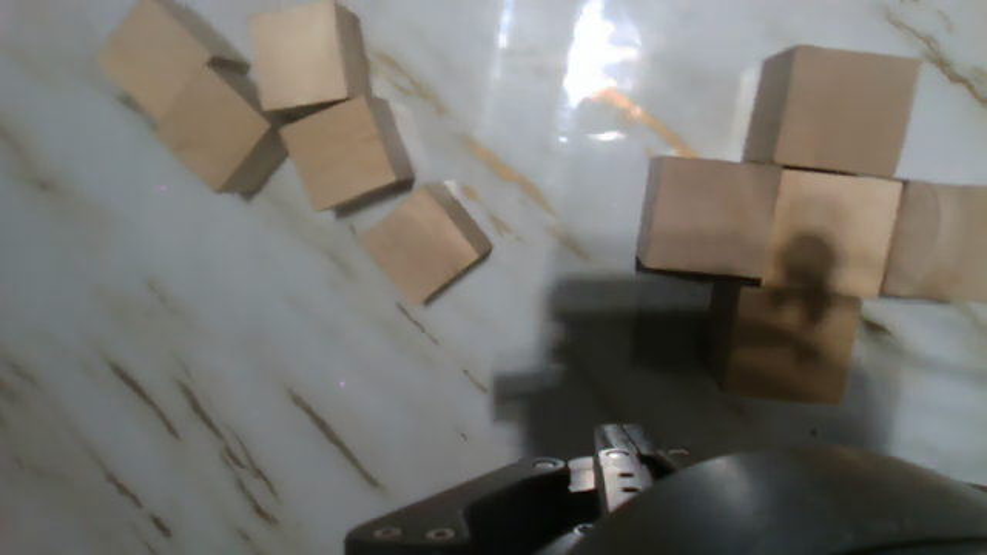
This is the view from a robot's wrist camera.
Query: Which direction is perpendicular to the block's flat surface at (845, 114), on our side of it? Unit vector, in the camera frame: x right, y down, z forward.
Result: (-0.09, 0.18, -0.98)
